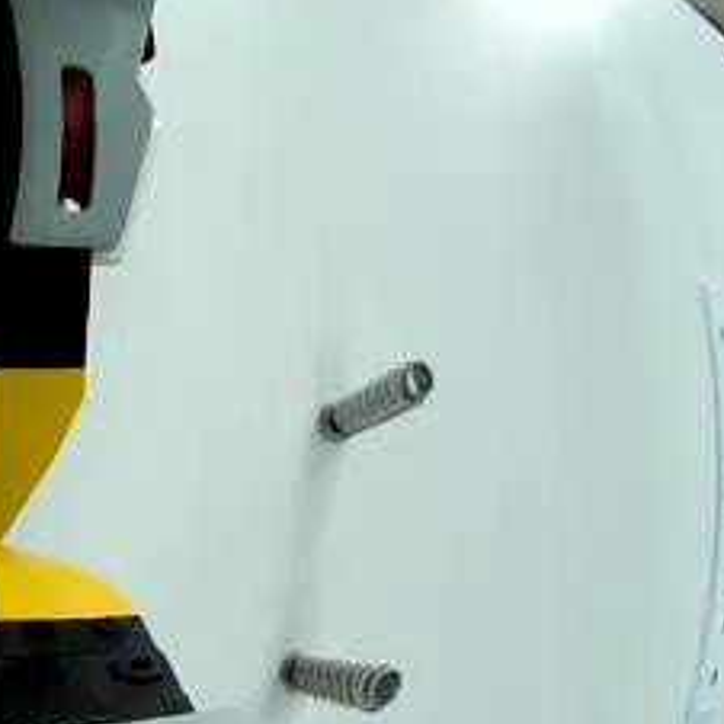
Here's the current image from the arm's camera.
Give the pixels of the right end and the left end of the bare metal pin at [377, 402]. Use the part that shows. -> [431, 372] and [321, 430]
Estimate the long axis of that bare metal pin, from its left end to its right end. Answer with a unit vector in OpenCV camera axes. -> [0.53, -0.31, -0.79]
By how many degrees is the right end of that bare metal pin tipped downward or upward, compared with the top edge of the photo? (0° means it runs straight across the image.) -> Upward by 28°.
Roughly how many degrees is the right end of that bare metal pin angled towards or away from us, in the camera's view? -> Towards us by 53°.
